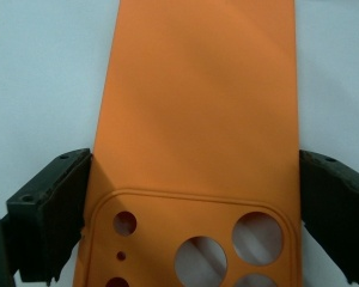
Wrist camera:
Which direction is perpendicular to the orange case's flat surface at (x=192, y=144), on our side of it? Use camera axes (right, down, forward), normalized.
x=0.04, y=-0.27, z=-0.96
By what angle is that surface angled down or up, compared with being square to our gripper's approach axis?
34° up.
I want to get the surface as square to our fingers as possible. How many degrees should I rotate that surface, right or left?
Turn it 1° right.
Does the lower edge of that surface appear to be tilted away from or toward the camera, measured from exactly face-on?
Toward.
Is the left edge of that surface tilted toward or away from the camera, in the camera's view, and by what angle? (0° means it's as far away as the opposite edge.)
5° toward.
